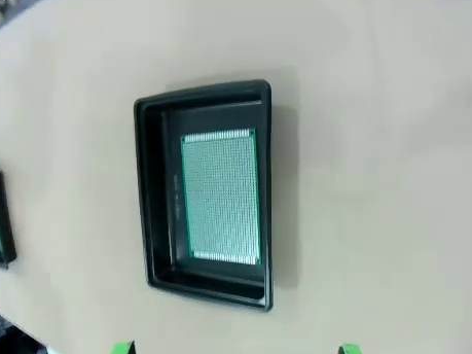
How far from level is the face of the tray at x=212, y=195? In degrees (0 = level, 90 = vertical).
0 deg

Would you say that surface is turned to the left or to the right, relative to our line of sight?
left

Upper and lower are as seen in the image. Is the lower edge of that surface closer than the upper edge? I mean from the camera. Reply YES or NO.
NO

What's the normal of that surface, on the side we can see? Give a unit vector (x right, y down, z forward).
x=-0.50, y=0.08, z=-0.86

